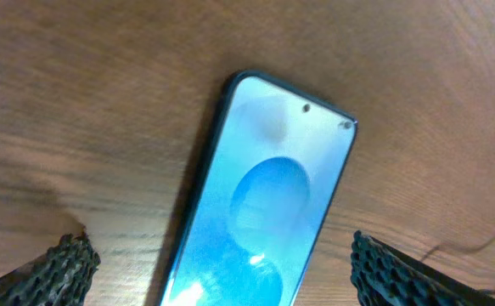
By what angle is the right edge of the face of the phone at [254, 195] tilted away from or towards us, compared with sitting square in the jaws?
26 degrees away

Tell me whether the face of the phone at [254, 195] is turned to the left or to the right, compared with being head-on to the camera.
right

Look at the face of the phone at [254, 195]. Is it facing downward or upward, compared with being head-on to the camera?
down

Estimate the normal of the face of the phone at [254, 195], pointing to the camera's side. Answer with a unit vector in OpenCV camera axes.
[0.50, 0.25, -0.83]

